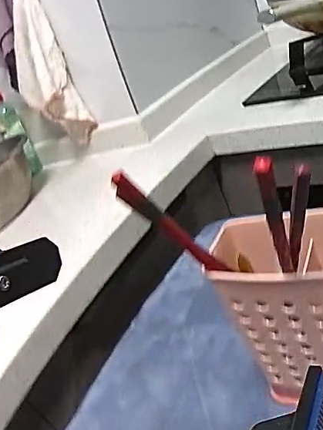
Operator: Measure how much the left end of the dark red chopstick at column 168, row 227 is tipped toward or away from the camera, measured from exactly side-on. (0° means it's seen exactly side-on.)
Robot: Toward by 41°
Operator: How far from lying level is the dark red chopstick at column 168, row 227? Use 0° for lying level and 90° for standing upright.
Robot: 67°
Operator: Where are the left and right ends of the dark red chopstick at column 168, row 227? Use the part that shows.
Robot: column 110, row 177 and column 228, row 276
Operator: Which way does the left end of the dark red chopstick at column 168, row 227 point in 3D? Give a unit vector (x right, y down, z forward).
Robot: (-0.61, -0.51, -0.61)
